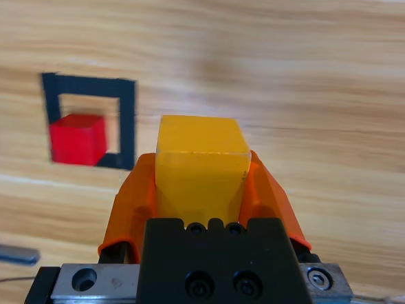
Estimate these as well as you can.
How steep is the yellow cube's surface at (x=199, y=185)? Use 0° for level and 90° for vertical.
8°
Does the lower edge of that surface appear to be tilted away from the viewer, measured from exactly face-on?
yes
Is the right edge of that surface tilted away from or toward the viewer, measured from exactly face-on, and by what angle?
5° away from the viewer
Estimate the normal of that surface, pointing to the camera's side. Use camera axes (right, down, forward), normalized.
[0.08, 0.46, -0.88]
